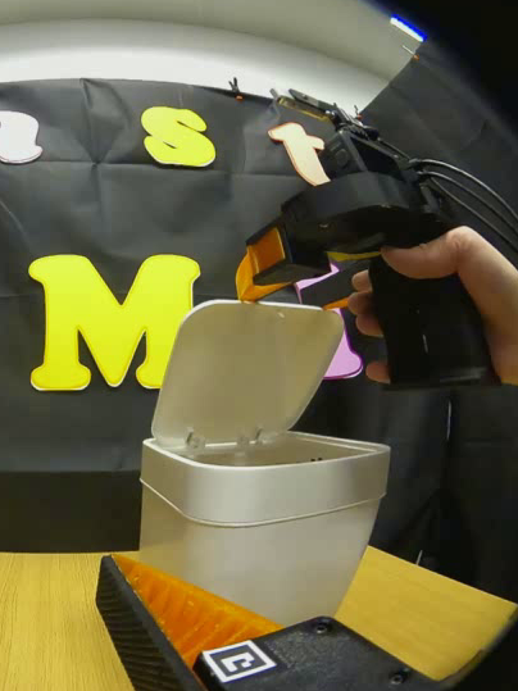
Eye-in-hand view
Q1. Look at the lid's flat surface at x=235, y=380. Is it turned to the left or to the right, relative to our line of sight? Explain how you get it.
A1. Normal (right, down, forward): [0.47, 0.47, -0.75]
Result: Right

